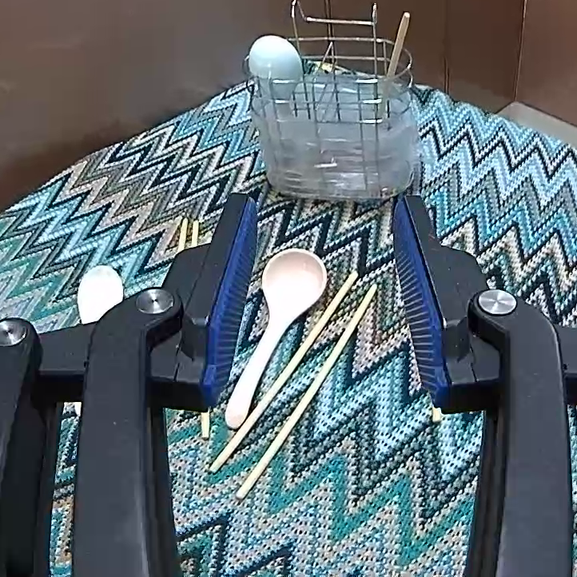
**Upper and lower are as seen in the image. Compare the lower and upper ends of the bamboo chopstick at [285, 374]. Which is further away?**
upper

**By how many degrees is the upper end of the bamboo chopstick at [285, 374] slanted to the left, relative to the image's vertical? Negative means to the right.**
-36

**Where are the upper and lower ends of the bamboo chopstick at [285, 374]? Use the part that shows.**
[357, 270] and [210, 471]

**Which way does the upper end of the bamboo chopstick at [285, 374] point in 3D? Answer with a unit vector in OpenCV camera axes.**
[0.53, -0.70, 0.47]

